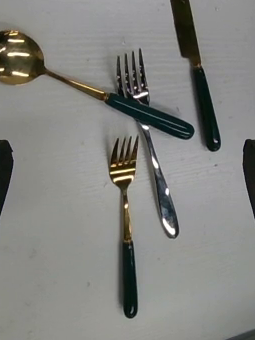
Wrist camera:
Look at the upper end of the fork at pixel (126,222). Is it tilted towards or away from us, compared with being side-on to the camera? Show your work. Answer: Ends: upper (121,137); lower (131,317)
Axis, lower to upper (right, down, forward): (-0.05, -0.93, -0.37)
Result: Towards.
